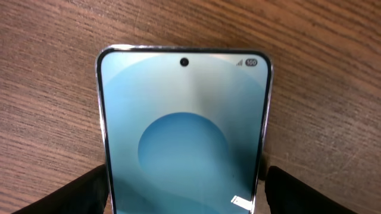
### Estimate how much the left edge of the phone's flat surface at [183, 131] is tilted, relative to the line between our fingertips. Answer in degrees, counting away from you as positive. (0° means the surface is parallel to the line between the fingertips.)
-2

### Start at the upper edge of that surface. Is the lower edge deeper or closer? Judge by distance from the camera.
deeper

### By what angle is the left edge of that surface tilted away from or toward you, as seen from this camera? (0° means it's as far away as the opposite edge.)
0°

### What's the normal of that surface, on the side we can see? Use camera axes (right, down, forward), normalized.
(0.03, 0.22, -0.97)

